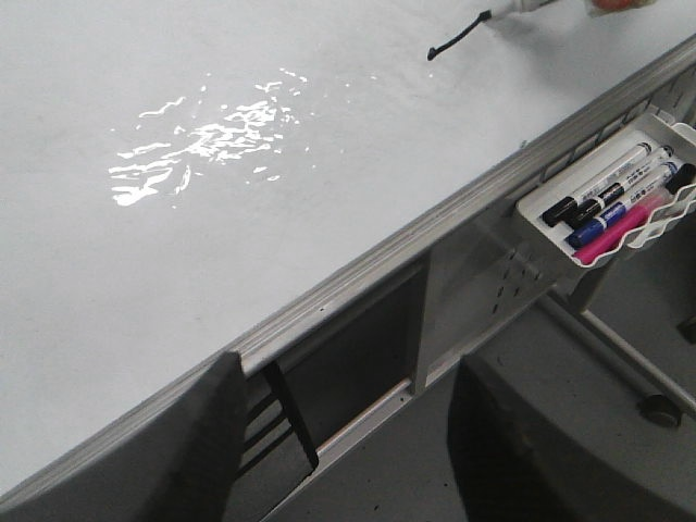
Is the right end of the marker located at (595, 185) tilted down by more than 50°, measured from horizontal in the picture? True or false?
False.
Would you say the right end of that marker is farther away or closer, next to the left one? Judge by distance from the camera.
Farther away.
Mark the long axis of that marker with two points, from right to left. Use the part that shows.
(649, 144) and (545, 222)
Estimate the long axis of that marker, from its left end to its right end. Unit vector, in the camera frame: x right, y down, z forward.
[0.80, -0.53, 0.28]
